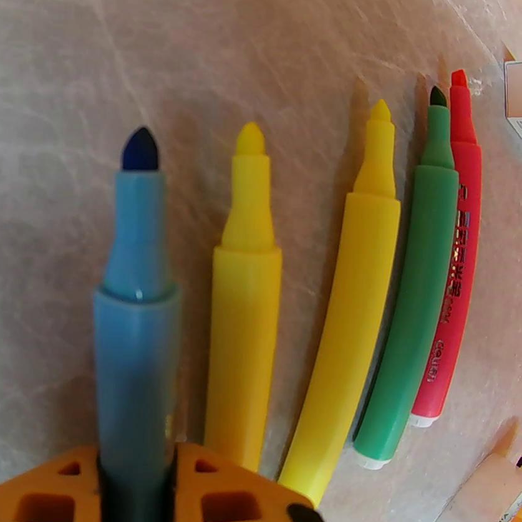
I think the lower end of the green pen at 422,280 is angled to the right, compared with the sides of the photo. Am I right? no
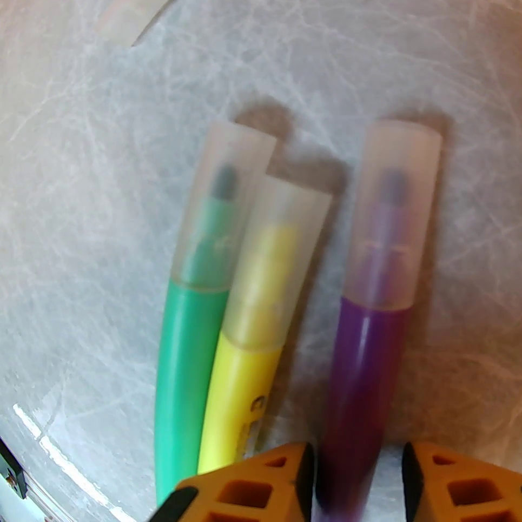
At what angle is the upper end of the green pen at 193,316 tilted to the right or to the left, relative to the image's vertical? right by 10°
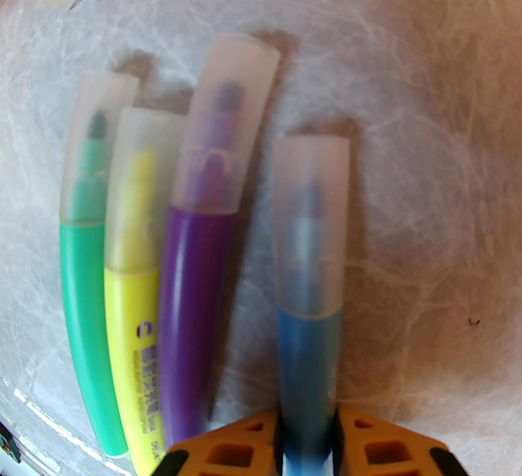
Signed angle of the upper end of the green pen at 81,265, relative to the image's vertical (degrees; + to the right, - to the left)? -1
